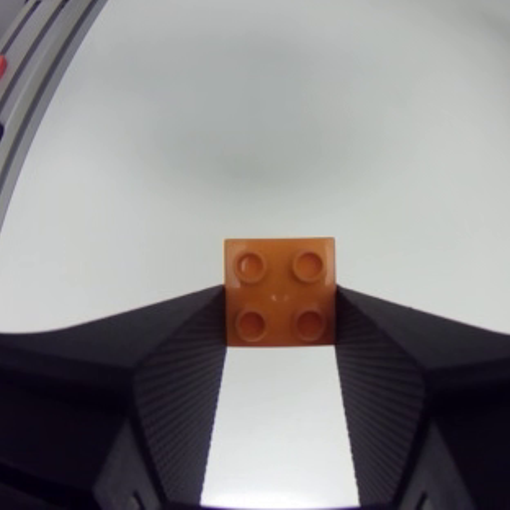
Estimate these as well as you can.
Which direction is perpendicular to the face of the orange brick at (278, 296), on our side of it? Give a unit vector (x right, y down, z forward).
(-0.08, -0.02, -1.00)

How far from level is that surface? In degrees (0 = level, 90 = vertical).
13°

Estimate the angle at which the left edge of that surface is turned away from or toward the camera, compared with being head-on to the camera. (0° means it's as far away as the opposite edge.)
away by 1°

